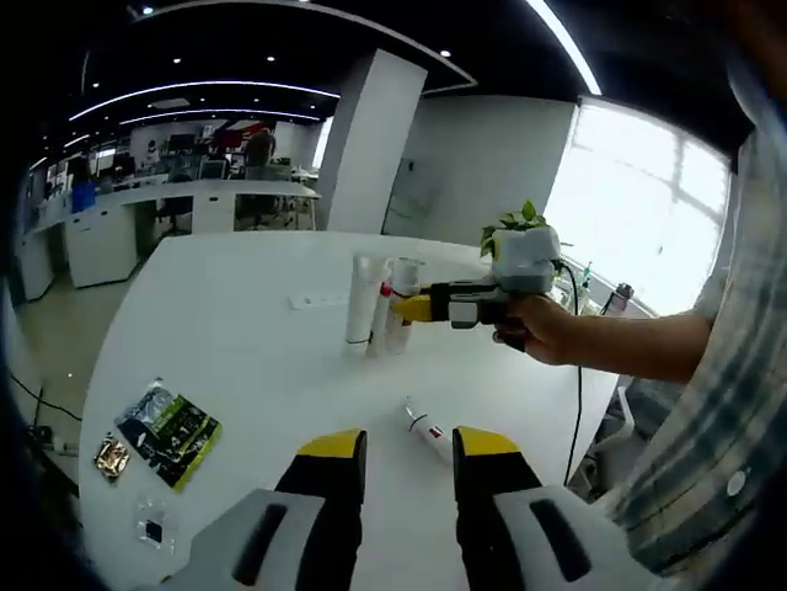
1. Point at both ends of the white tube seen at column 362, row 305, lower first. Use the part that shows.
column 353, row 355 and column 372, row 255
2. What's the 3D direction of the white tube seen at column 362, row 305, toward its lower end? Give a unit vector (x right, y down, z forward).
[-0.22, 0.89, 0.39]
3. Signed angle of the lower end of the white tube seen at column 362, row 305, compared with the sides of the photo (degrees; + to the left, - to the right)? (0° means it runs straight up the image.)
11
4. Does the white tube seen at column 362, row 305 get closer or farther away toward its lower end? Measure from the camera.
Farther away
